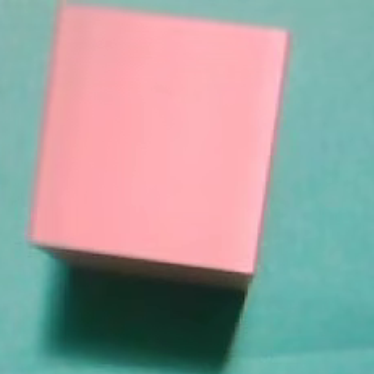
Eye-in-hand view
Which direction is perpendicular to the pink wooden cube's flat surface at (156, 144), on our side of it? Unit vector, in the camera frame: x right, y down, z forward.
[-0.05, -0.18, -0.98]

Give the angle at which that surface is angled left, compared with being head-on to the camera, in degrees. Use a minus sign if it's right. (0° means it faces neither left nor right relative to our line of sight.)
5

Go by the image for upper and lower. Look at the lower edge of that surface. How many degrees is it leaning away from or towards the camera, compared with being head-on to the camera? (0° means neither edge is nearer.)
13 deg towards the camera

